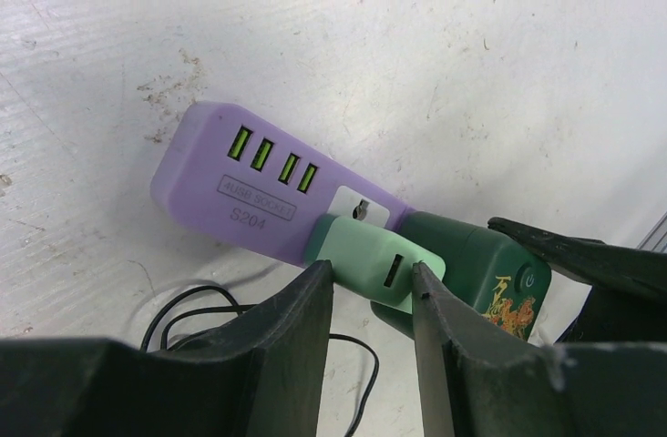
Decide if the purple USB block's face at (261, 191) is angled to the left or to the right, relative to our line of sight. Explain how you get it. Normal (right, down, forward): [0.46, 0.18, -0.87]
Result: Right
